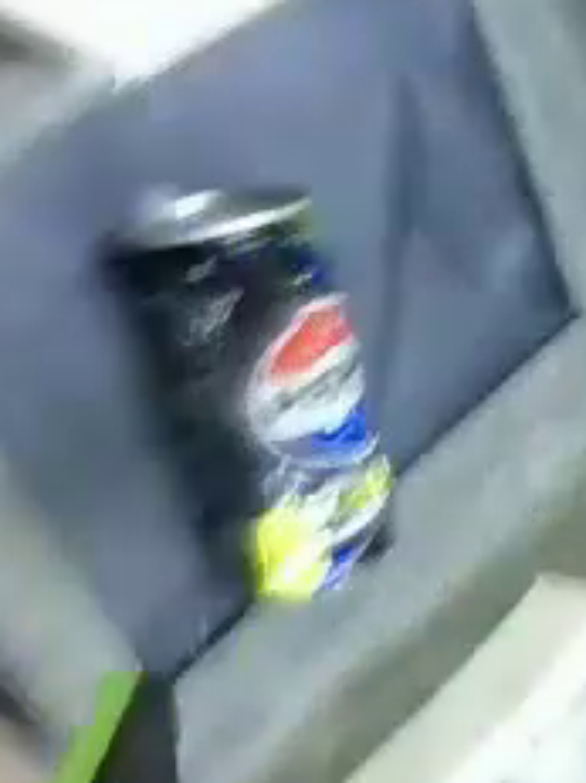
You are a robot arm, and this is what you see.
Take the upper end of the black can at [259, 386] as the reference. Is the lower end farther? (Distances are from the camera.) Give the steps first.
Ends: lower [330, 587]; upper [191, 184]
Axis, upper to lower (right, down, forward): [0.30, 0.90, 0.30]
Result: yes
